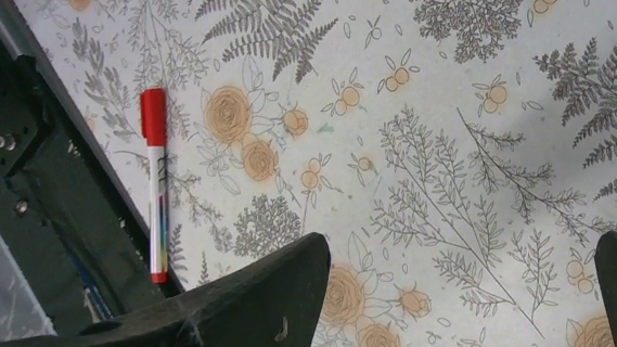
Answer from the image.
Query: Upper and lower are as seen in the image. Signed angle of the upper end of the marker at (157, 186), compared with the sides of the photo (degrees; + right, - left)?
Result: -2
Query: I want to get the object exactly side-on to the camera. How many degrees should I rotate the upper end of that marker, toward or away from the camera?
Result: Turn it 2° away from the camera.
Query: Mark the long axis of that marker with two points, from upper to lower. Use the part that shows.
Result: (154, 87) and (160, 283)
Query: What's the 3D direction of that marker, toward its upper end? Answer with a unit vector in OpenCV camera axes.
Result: [-0.01, -1.00, -0.01]
